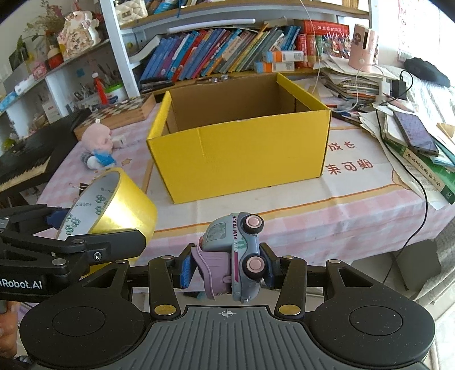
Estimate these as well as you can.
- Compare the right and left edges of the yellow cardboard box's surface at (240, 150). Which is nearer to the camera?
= The left edge
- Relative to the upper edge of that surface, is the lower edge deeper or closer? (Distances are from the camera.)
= Deeper
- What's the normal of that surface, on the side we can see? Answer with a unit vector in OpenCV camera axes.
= [0.14, 0.67, -0.73]
